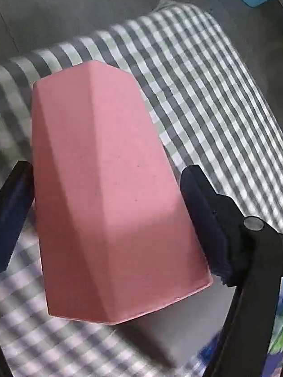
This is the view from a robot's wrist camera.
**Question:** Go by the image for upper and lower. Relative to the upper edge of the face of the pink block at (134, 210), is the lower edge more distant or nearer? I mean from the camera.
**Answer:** nearer

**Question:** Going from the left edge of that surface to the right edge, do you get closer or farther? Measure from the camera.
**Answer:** farther

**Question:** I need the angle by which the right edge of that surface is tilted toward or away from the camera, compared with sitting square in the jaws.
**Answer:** 17 deg away from the camera

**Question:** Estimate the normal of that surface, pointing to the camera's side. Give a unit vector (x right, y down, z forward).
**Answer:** [0.39, -0.40, -0.83]

